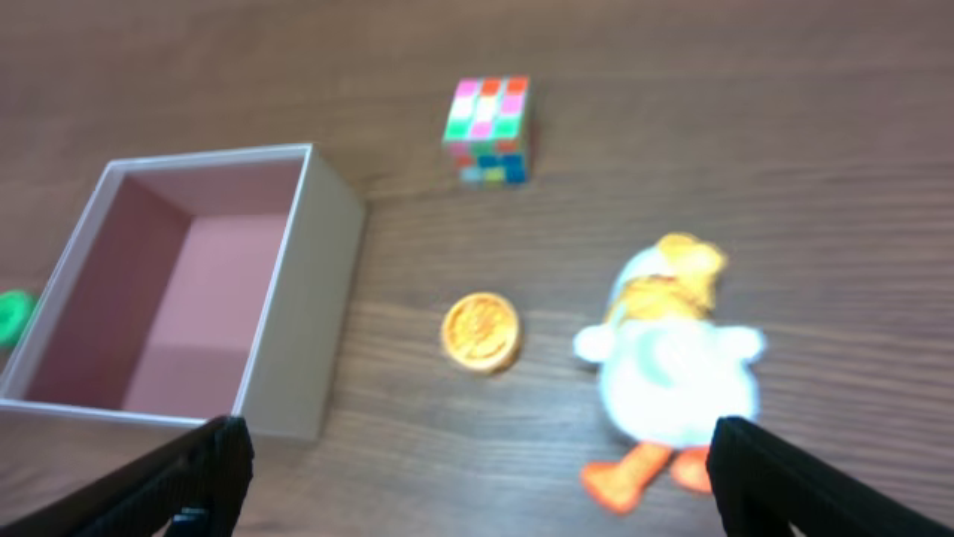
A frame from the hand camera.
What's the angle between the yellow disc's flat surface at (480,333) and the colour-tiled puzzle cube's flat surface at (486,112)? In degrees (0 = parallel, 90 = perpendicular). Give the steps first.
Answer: Normal (right, down, forward): (-0.23, -0.41, -0.88)
Other normal: (-0.25, -0.39, -0.88)
Result: 1 degree
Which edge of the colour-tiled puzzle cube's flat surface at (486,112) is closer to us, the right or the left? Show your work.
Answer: Normal (right, down, forward): (-0.25, -0.39, -0.88)
Result: right
